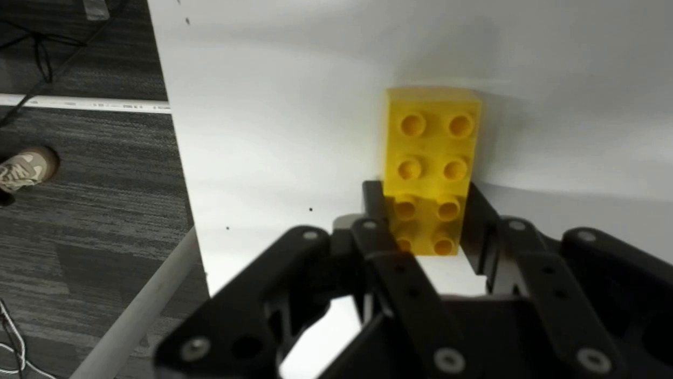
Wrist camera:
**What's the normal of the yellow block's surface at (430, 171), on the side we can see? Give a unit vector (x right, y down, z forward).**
(-0.13, 0.39, -0.91)

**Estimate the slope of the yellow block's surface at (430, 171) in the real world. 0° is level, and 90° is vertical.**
5°

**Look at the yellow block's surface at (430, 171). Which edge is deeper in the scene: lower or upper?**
Lower

